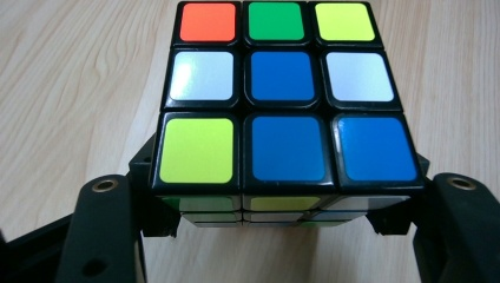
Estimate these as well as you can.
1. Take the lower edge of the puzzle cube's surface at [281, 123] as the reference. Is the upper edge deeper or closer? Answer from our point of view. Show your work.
Normal (right, down, forward): [0.01, -0.36, -0.93]
Result: deeper
